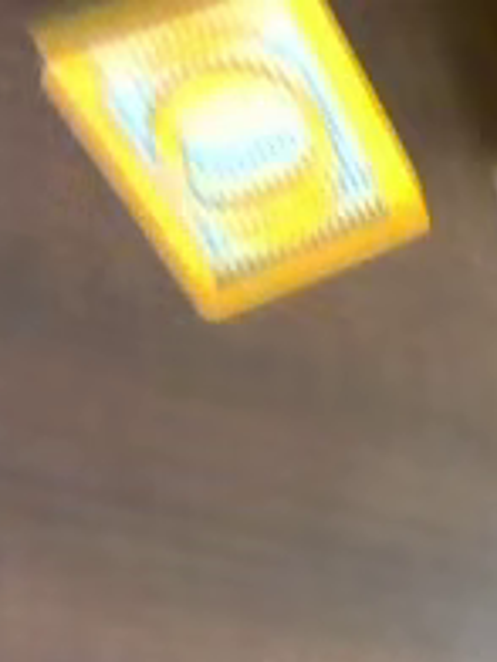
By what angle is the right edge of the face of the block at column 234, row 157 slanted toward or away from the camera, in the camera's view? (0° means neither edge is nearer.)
Away by 2 deg.
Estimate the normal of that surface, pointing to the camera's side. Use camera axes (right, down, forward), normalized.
x=0.03, y=0.21, z=-0.98
